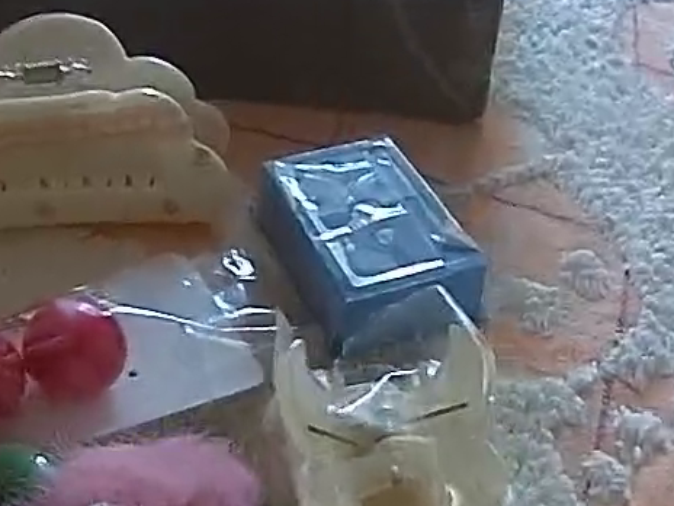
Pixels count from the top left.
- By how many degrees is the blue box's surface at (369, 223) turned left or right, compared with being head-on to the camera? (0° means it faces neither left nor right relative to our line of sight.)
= Right by 7°.
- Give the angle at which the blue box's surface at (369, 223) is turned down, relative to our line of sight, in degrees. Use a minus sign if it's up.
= -49
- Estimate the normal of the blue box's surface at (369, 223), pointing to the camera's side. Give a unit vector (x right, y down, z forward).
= x=0.06, y=-0.73, z=-0.68
